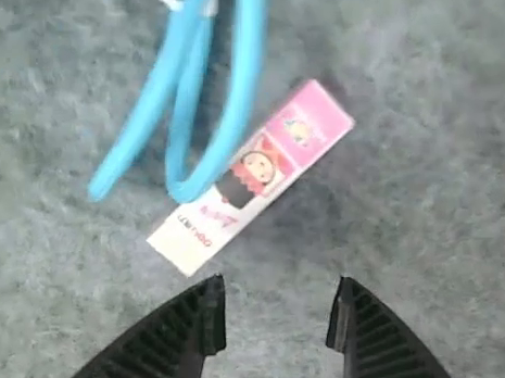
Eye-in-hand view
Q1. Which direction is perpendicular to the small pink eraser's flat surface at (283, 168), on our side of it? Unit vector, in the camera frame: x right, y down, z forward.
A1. (-0.06, 0.15, -0.99)

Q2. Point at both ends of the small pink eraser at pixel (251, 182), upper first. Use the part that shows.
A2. (334, 99) and (170, 264)

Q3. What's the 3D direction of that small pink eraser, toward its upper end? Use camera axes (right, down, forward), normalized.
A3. (0.70, -0.70, -0.16)

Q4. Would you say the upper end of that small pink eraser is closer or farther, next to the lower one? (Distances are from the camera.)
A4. closer

